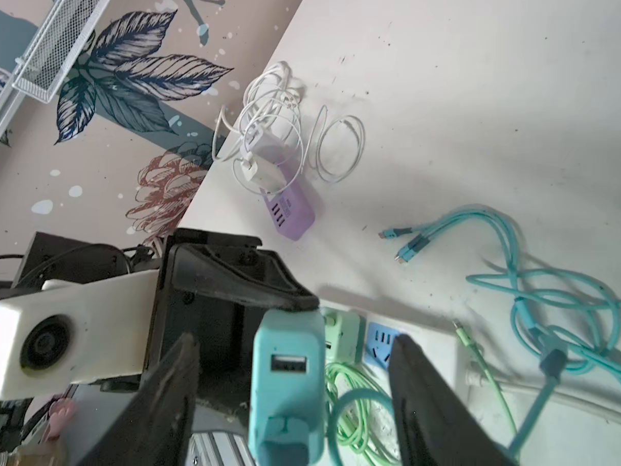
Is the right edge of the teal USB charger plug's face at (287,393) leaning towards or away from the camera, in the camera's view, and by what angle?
4 deg towards
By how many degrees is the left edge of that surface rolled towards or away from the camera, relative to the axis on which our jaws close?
4 deg away
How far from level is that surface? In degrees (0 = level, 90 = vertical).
43 deg
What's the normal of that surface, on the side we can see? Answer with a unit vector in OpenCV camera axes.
[-0.01, -0.03, -1.00]
